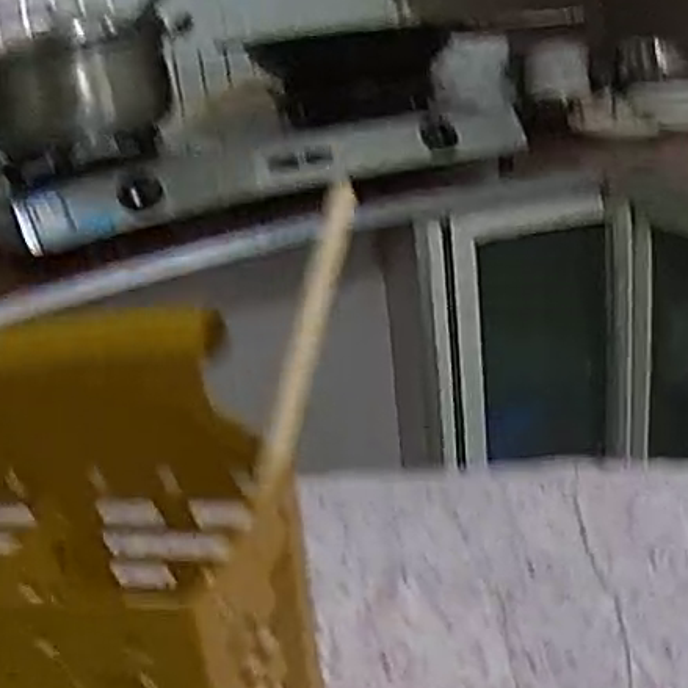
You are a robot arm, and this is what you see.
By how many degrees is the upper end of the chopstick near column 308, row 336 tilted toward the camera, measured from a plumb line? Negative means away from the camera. -28
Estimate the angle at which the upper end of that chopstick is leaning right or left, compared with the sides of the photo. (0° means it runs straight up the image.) Right by 15 degrees
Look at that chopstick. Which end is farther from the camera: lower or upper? Upper
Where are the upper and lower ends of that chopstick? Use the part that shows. column 350, row 179 and column 268, row 494
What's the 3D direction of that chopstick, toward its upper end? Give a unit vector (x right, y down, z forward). [0.24, -0.96, 0.15]
